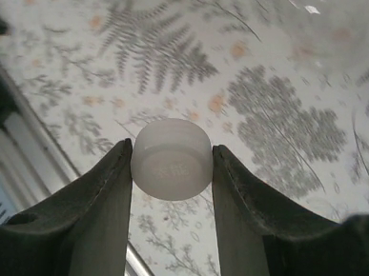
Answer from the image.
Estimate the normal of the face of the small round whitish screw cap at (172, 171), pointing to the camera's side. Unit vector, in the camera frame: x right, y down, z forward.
[0.02, 0.49, -0.87]
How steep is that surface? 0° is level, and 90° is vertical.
40°
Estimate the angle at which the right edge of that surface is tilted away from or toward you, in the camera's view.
0°
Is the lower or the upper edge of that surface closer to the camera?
The upper edge
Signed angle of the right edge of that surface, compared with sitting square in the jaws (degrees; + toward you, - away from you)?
-1
